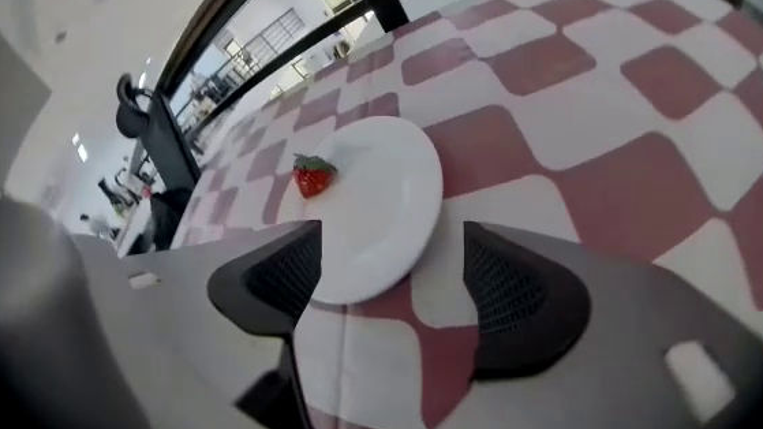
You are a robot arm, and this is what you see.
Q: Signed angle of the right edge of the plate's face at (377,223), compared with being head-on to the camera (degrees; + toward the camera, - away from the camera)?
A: 33
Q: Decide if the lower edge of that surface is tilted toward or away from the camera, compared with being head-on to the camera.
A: Toward
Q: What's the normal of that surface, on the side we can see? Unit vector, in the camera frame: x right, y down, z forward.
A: x=-0.51, y=-0.29, z=-0.81
